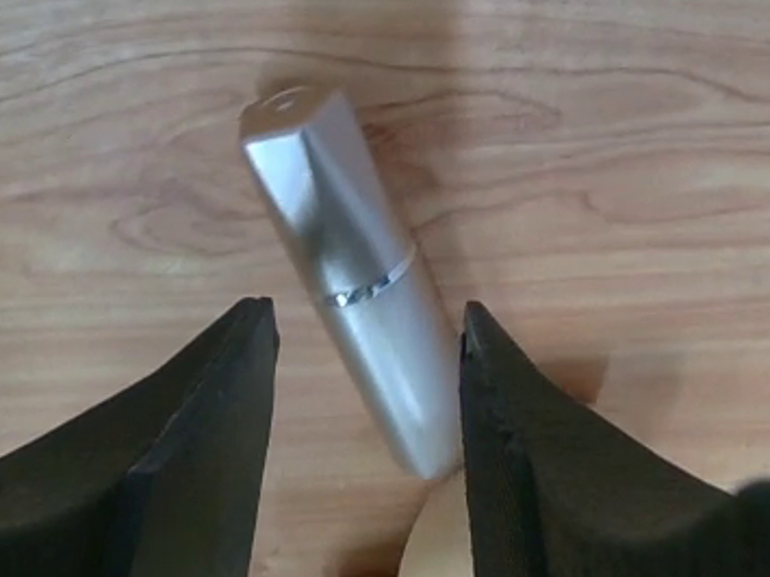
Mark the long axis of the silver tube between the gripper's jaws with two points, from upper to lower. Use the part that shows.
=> (285, 89) and (453, 472)
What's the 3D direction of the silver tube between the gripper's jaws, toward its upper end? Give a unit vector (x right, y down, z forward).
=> x=-0.32, y=-0.73, z=-0.60
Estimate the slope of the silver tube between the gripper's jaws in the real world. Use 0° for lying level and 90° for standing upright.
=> 2 degrees
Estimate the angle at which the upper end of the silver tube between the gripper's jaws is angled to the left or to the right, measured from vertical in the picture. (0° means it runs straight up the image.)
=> 24 degrees to the left
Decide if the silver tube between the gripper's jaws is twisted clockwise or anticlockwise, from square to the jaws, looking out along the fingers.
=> Anticlockwise
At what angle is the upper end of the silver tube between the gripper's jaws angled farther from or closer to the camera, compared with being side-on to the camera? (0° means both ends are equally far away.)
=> 38 degrees closer to the camera
